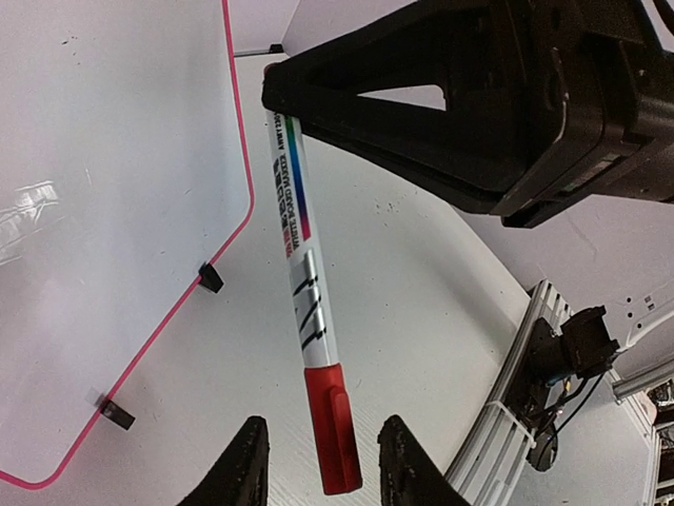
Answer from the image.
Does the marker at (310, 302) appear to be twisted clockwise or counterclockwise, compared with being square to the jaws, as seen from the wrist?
CCW

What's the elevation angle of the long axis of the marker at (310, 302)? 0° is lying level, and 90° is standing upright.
18°

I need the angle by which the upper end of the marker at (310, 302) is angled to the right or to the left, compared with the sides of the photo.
10° left

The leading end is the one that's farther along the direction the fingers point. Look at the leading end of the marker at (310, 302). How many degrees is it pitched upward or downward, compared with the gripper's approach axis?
52° up

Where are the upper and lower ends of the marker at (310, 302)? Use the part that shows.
(279, 110) and (346, 492)

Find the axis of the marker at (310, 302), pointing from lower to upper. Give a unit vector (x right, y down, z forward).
x=-0.18, y=-0.96, z=0.20

